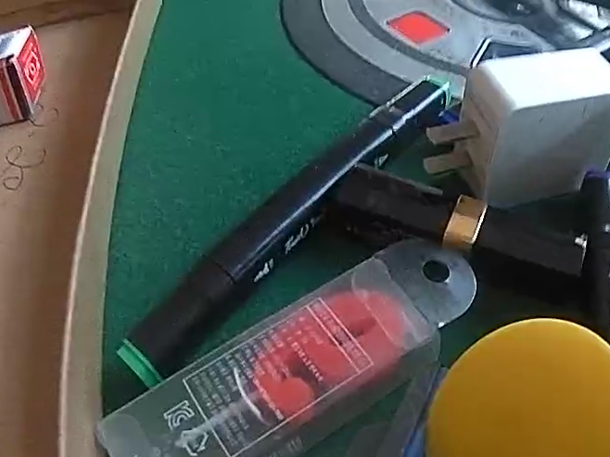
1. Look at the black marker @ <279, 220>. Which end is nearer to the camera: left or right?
left
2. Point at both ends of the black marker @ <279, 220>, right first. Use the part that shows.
<441, 81> and <133, 373>
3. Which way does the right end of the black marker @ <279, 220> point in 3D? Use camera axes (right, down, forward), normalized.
[0.66, -0.62, 0.42]
